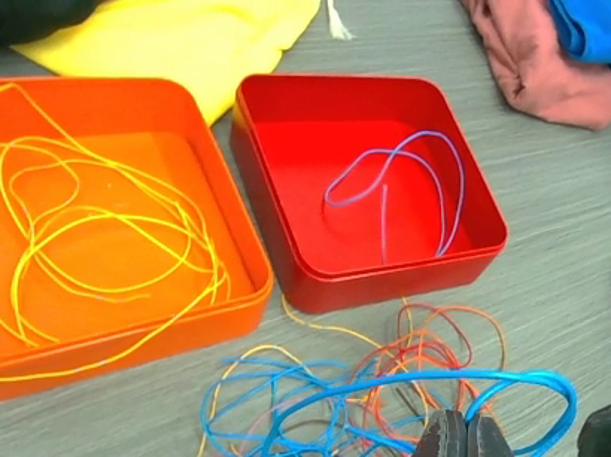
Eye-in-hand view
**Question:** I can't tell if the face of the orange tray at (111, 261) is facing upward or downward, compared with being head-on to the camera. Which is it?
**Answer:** Up

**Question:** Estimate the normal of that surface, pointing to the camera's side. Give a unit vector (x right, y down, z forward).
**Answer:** [0.20, -0.55, -0.81]

